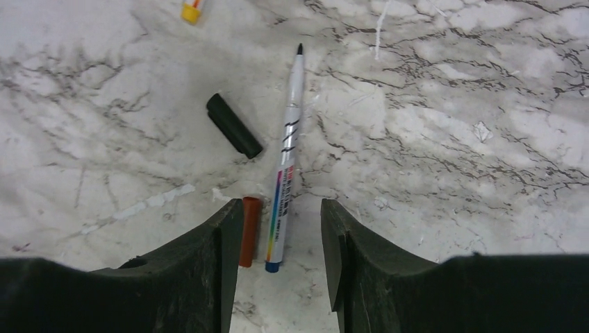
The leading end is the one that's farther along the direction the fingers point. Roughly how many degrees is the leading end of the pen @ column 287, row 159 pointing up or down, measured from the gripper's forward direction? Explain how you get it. Ends: upper column 302, row 44; lower column 272, row 272
Axis, lower to upper (right, down, forward): x=0.13, y=-0.99, z=-0.01
Fingers: x=-0.01, y=-0.76, z=0.65
Result: up by 41 degrees
